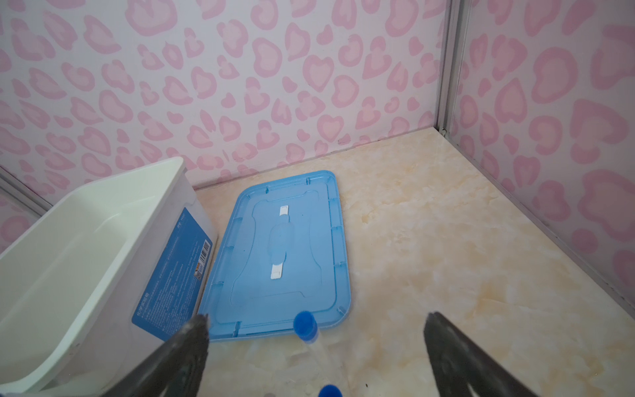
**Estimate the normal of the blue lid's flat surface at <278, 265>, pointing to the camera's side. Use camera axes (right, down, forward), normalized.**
x=-0.23, y=-0.72, z=-0.65

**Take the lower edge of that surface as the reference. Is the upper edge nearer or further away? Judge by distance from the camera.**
further away

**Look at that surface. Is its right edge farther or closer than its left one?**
closer

